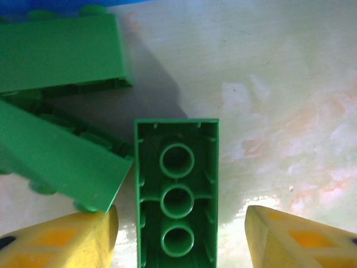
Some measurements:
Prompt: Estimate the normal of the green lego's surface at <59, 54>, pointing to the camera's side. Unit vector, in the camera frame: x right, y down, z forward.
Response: x=0.11, y=0.11, z=-0.99

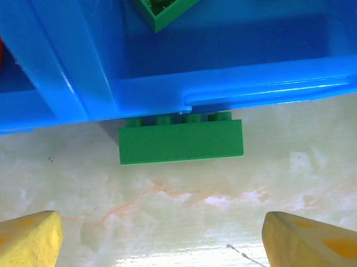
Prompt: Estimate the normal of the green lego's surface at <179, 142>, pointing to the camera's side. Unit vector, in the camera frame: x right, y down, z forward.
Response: x=0.07, y=0.02, z=-1.00

